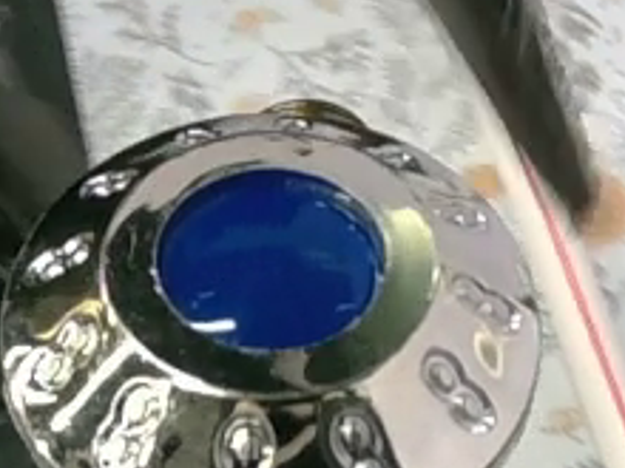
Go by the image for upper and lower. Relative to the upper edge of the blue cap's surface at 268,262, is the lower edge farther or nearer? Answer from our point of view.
nearer
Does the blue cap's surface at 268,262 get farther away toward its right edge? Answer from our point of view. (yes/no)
no
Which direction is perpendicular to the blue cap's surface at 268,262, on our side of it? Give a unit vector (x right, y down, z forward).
[-0.11, -0.72, -0.69]
